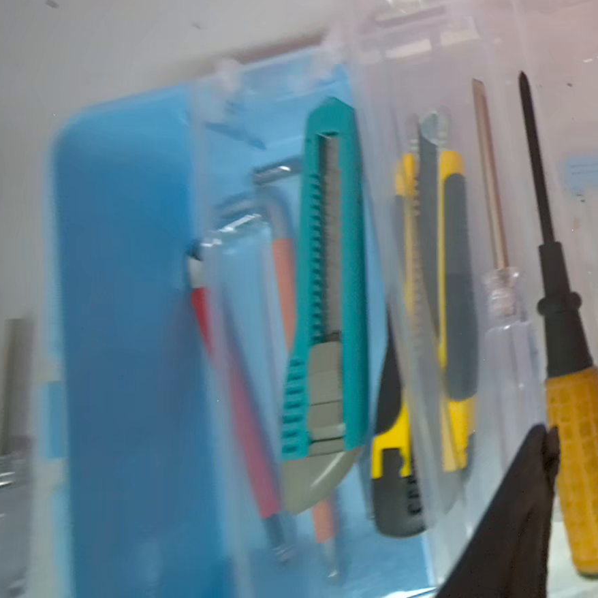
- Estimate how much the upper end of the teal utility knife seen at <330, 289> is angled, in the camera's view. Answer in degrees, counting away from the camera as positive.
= 8
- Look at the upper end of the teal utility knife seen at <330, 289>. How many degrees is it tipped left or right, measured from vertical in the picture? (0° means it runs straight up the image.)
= 1° right
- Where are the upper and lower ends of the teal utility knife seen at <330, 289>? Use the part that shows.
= <333, 98> and <328, 504>
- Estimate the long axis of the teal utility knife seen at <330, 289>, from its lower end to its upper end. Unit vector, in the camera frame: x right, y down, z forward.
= [-0.03, -0.99, 0.11]
